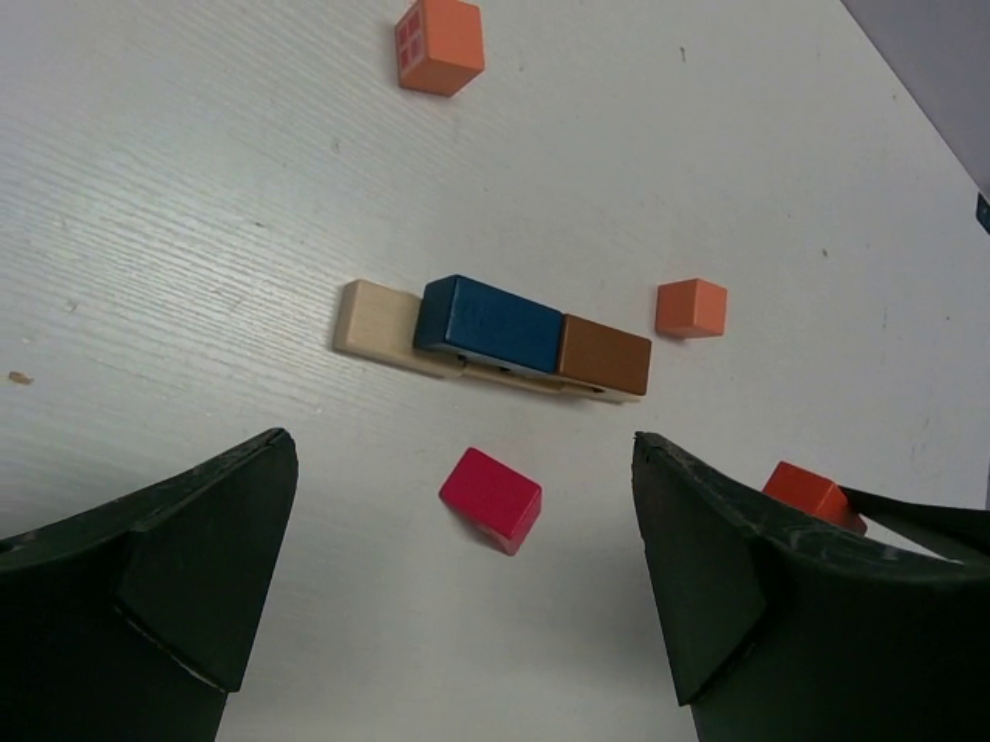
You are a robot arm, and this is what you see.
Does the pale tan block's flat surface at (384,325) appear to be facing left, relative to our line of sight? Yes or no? no
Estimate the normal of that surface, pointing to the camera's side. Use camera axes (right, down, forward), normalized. x=0.56, y=-0.01, z=-0.83
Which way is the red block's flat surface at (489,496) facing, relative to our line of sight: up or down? up
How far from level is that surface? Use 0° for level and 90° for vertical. 45°
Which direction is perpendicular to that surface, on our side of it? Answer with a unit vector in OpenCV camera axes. x=-0.07, y=-0.47, z=-0.88
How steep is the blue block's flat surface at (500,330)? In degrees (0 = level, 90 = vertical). 0°
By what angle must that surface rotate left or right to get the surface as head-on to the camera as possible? turn it 34° left
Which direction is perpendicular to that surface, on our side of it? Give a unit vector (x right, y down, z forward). x=0.55, y=-0.02, z=-0.83
